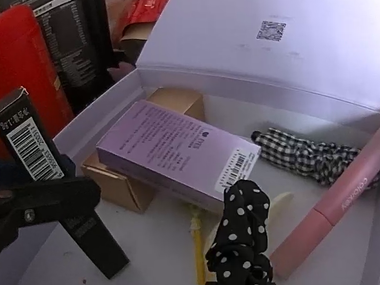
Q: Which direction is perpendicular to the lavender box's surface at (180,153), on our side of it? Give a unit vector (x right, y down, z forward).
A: x=0.05, y=-0.66, z=-0.75
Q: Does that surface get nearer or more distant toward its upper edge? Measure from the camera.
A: More distant
